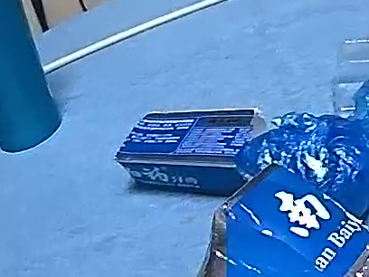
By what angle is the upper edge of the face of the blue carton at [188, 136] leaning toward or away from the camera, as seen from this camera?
58 degrees away from the camera
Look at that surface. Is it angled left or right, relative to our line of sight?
left
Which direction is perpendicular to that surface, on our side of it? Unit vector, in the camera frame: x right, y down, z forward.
(-0.27, -0.81, -0.52)
